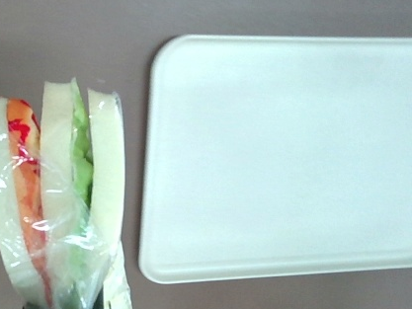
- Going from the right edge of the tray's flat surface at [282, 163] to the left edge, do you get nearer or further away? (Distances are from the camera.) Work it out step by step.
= Normal (right, down, forward): (0.38, 0.33, -0.86)
Result: nearer
